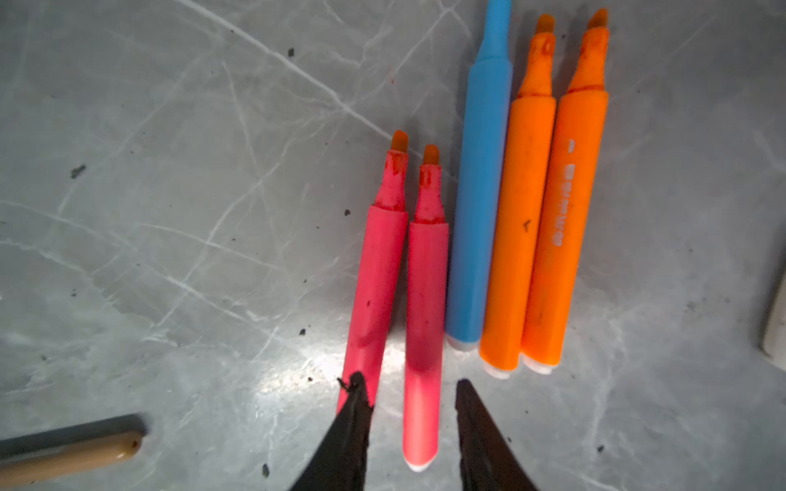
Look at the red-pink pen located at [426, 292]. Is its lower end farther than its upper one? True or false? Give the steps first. Ends: lower [420, 472]; upper [431, 145]
Axis, upper to lower (right, down, forward): [-0.02, 0.99, 0.15]
Result: true
